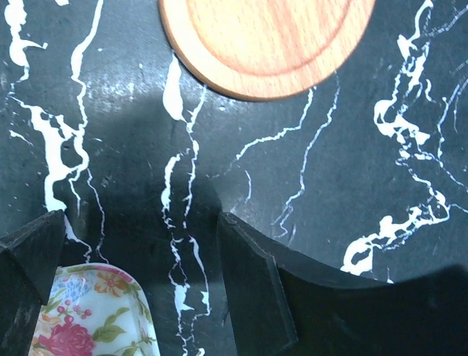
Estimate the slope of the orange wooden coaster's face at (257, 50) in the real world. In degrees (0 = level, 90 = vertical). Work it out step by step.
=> Normal (right, down, forward): x=0.28, y=0.16, z=-0.95
Up: x=0.27, y=0.18, z=-0.95
Result: 2°.
